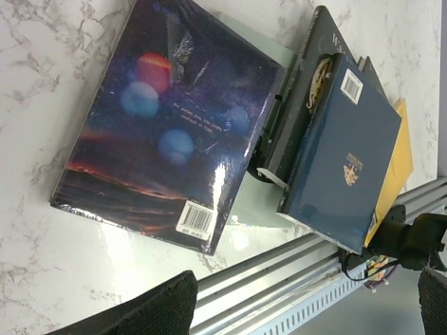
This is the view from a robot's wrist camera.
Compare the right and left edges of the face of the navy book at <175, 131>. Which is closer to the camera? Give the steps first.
Normal (right, down, forward): x=0.39, y=0.01, z=-0.92
Result: left
